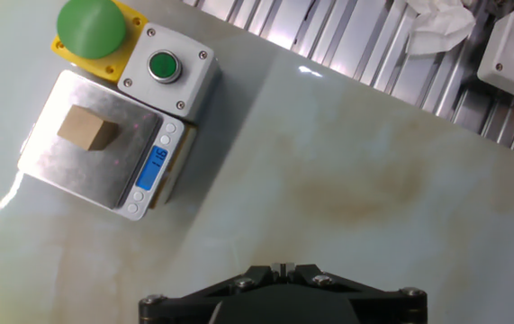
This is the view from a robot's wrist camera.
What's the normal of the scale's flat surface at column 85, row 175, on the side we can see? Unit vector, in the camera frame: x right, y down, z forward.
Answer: (-0.01, -0.01, -1.00)
